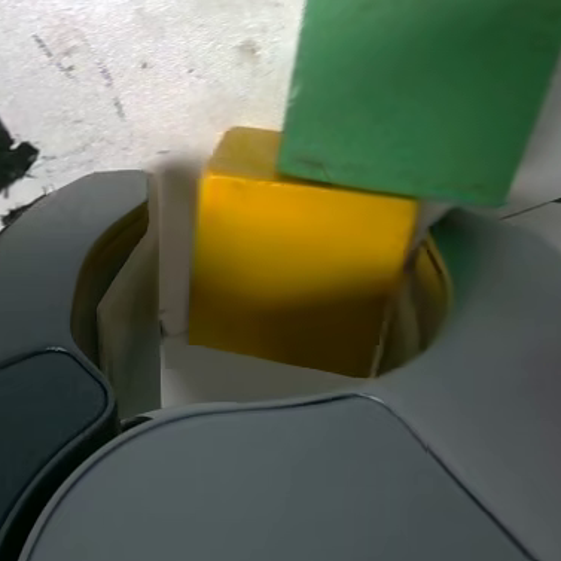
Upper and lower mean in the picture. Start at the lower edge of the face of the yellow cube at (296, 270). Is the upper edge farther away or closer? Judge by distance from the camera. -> closer
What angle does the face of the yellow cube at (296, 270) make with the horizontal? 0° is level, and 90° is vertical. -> 2°
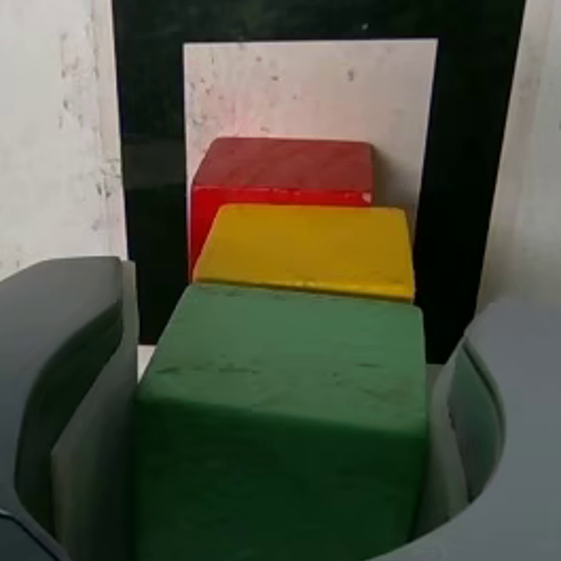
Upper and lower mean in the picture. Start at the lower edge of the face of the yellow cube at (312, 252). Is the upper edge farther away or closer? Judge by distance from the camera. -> farther away
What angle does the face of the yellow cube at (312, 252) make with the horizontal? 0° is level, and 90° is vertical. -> 88°
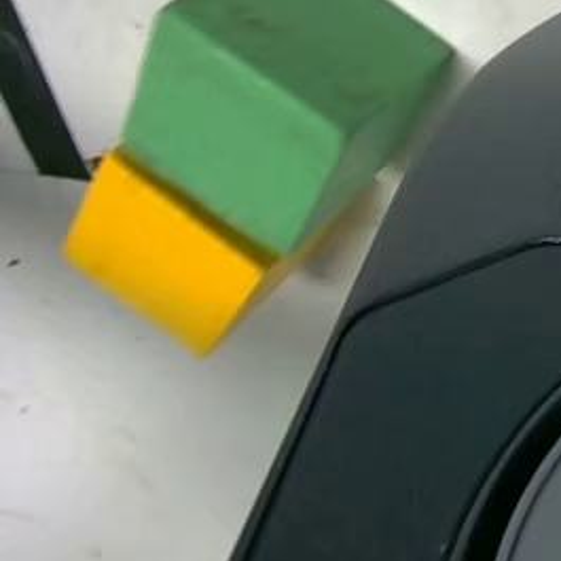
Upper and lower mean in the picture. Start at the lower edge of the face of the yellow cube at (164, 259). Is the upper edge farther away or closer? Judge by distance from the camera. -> closer
